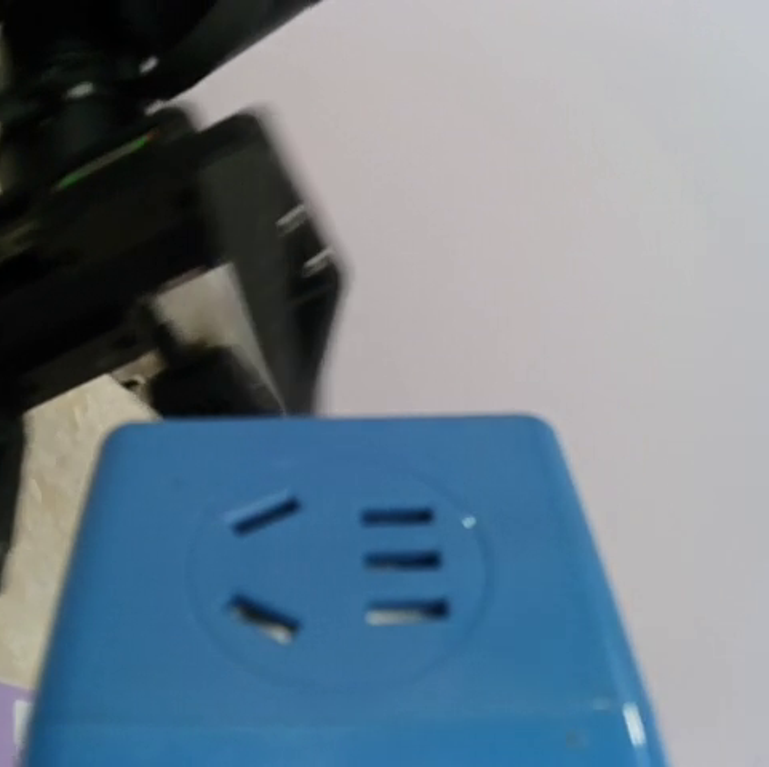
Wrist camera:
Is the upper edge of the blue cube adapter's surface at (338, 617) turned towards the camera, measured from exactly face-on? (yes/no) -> No.
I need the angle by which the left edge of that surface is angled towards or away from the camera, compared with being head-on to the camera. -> Towards by 1°.
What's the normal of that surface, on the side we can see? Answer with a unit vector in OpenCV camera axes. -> x=0.05, y=-0.79, z=-0.61
